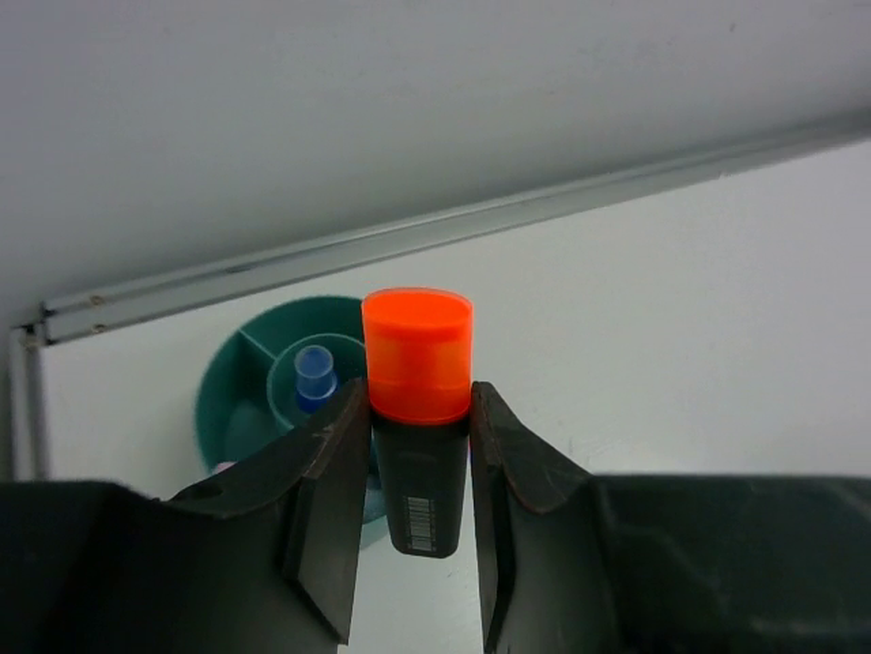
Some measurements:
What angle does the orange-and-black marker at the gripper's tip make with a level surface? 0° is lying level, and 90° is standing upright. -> 60 deg
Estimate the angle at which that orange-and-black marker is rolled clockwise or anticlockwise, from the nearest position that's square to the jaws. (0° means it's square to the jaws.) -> 1 deg anticlockwise
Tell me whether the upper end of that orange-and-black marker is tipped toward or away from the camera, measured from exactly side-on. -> toward
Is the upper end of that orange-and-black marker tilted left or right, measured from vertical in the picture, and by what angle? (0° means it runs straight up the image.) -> 3 deg left
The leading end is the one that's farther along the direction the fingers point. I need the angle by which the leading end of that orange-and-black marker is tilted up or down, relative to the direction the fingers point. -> 68 deg up
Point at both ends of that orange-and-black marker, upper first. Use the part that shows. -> (x=415, y=288) and (x=427, y=557)
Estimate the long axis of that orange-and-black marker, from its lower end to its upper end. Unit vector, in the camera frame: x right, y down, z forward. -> (-0.02, -0.88, -0.47)
